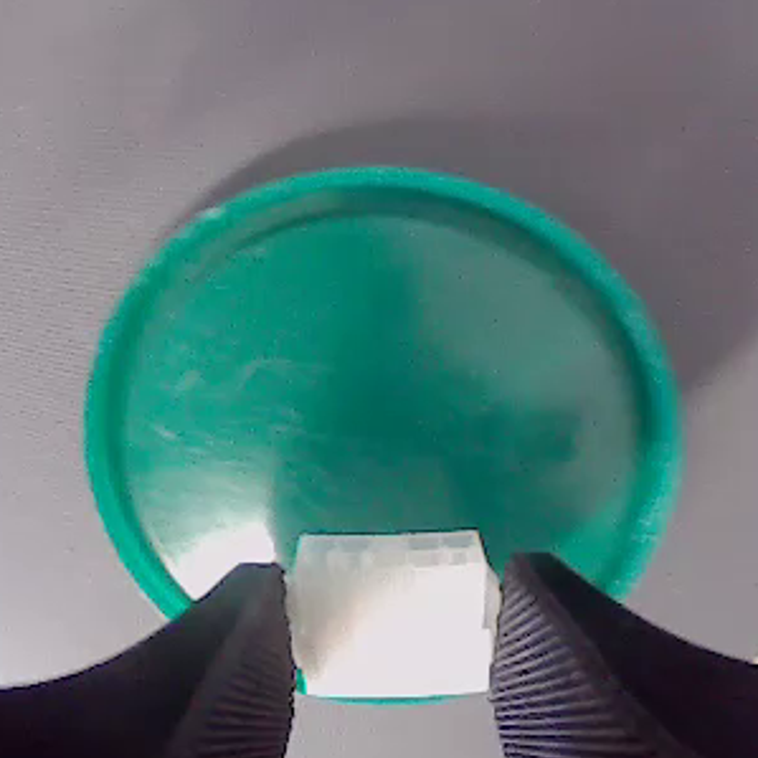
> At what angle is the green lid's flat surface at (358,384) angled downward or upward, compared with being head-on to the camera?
12° downward.
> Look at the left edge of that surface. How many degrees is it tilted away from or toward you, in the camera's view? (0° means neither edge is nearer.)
3° away from me.
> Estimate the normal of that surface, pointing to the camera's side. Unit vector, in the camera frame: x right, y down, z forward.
[-0.02, 0.20, -0.98]
